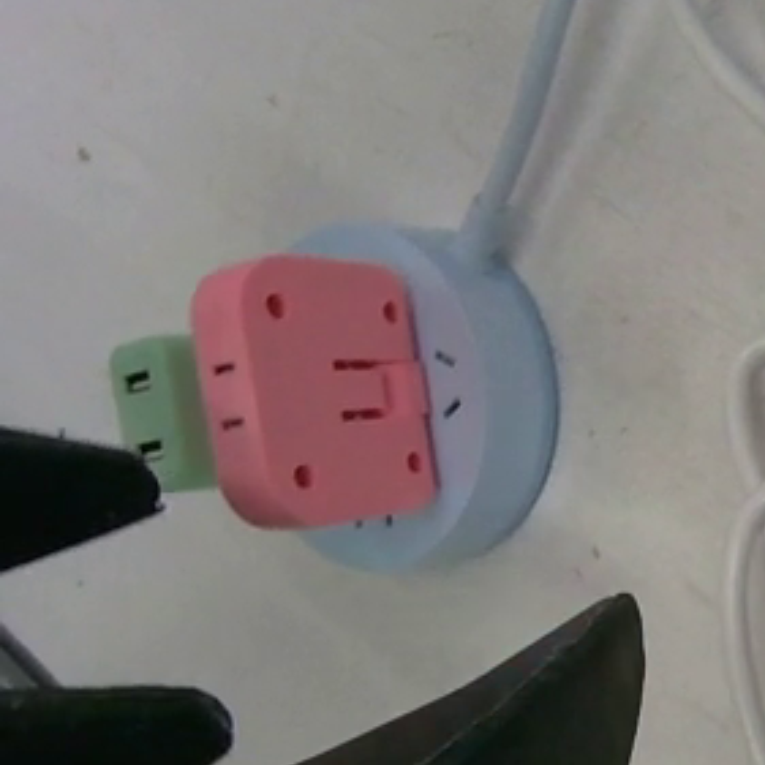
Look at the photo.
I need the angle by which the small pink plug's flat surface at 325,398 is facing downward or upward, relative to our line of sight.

8° upward

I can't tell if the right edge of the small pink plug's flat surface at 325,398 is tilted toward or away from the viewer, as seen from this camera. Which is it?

Away from the viewer

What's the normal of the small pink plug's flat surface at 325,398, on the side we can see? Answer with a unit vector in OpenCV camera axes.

[0.71, -0.11, -0.70]

